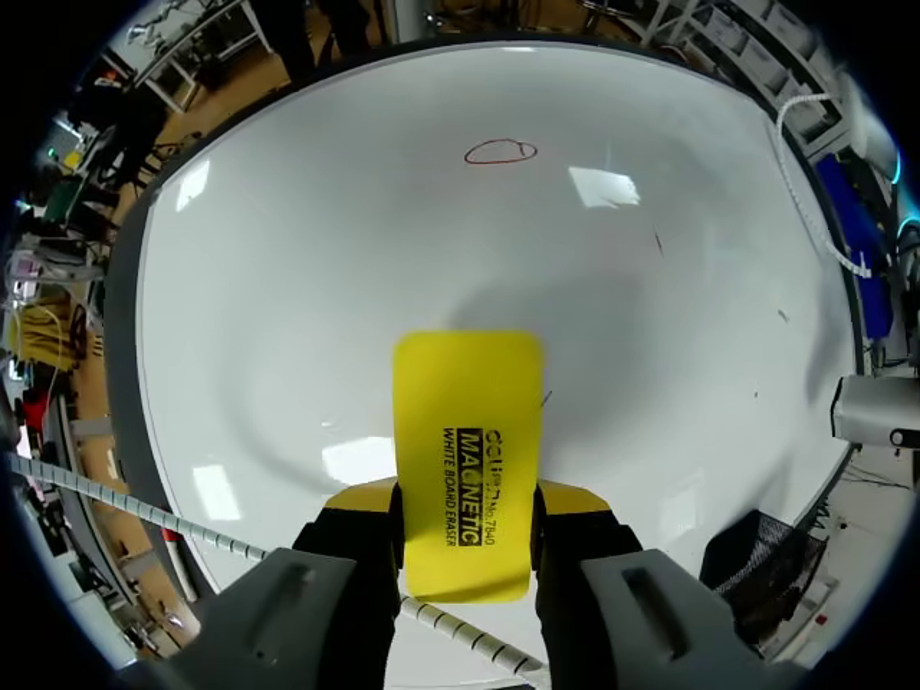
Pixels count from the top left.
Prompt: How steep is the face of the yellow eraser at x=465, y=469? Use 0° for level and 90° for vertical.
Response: 1°

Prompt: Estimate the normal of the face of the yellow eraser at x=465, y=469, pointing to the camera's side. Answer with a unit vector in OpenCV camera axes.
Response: x=-0.01, y=-0.06, z=-1.00

